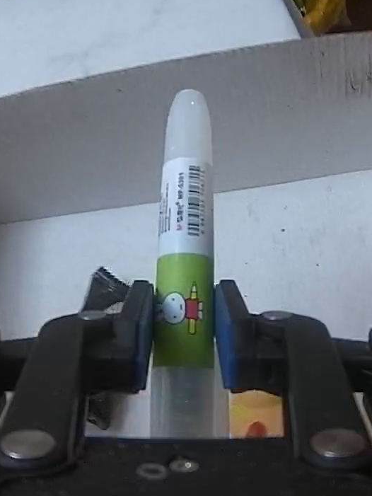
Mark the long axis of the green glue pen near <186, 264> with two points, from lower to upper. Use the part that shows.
<181, 437> and <191, 89>
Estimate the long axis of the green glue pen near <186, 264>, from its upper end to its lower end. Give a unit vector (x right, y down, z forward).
[-0.03, 0.91, -0.42]
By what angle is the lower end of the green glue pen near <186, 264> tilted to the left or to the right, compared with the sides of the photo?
2 degrees left.
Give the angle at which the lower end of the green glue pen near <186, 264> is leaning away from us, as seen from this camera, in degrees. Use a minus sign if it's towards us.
-26
